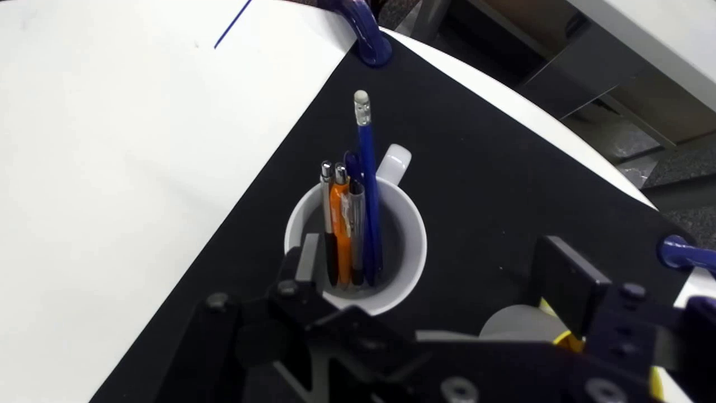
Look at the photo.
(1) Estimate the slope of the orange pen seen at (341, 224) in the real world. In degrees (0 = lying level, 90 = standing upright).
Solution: 44°
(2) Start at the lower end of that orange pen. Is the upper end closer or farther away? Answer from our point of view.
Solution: closer
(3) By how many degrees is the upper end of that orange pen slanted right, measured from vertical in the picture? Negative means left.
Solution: -4
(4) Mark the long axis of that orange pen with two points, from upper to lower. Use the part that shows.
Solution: (337, 163) and (346, 287)
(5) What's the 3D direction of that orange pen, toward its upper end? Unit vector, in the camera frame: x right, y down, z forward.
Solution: [-0.03, -0.81, -0.59]
